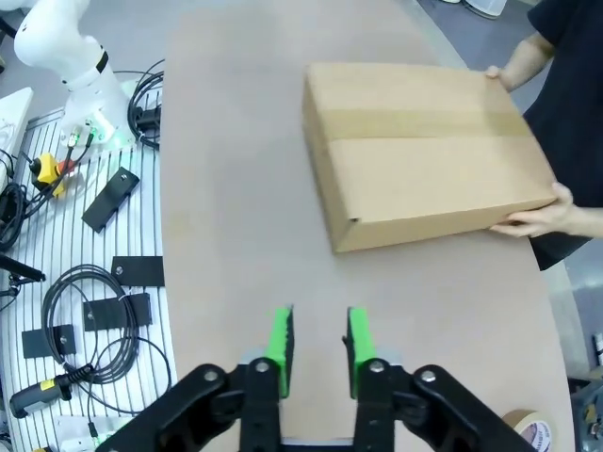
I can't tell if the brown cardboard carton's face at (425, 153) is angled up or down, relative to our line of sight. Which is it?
up
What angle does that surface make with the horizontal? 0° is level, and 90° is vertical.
3°
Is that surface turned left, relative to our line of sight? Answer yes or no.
no
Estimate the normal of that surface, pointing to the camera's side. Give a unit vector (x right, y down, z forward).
x=0.09, y=-0.39, z=-0.92
